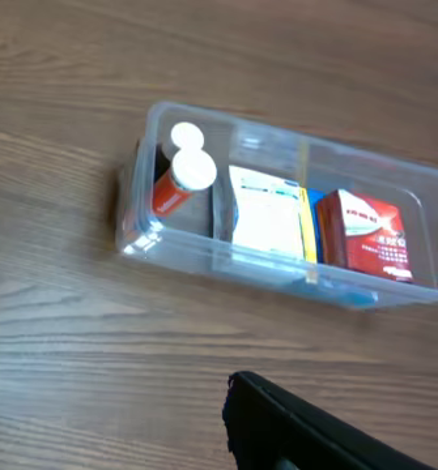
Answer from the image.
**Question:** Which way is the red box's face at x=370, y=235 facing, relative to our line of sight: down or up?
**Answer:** Up.

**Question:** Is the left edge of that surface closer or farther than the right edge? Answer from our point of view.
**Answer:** Closer.

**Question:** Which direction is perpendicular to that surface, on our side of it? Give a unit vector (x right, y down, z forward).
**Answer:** [0.53, -0.33, -0.78]

